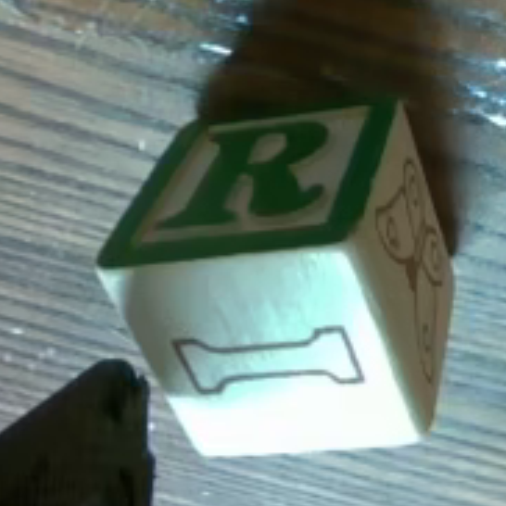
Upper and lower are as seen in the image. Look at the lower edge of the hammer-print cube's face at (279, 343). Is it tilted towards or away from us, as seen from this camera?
away
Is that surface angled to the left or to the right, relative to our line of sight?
left
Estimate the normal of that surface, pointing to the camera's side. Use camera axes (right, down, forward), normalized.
(-0.27, 0.59, -0.76)
